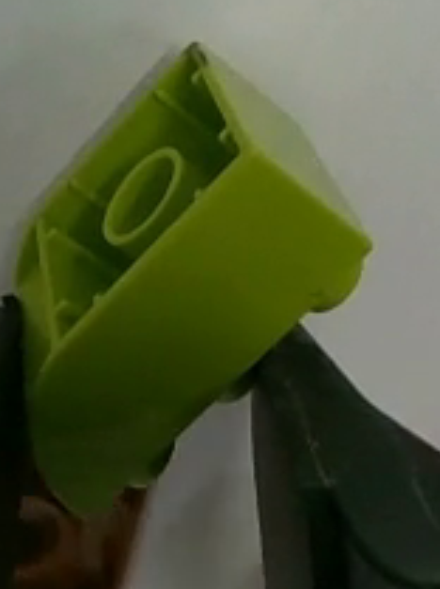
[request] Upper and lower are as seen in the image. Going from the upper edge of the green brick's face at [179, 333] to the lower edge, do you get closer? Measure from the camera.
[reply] nope
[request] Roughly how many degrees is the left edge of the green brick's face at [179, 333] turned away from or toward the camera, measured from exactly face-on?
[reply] toward by 5 degrees
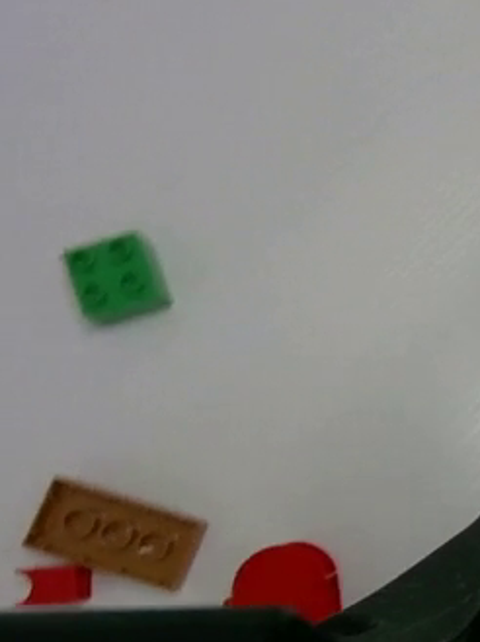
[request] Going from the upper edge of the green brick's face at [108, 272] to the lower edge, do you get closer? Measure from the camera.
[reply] yep
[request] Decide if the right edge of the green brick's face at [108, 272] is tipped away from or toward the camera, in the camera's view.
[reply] toward
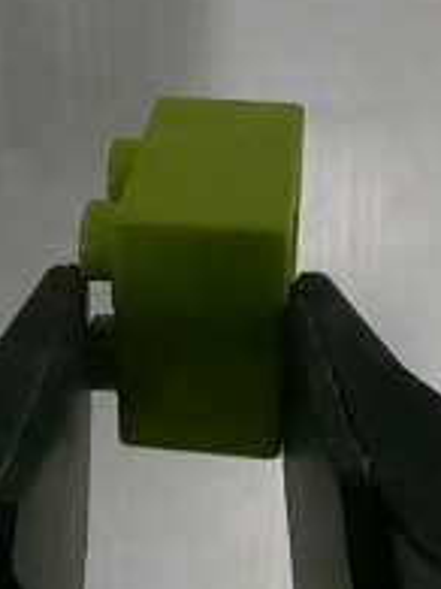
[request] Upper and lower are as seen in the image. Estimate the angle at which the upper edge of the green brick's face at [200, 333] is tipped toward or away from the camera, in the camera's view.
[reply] toward by 38 degrees
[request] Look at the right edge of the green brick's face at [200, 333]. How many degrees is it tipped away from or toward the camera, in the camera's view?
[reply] toward by 8 degrees
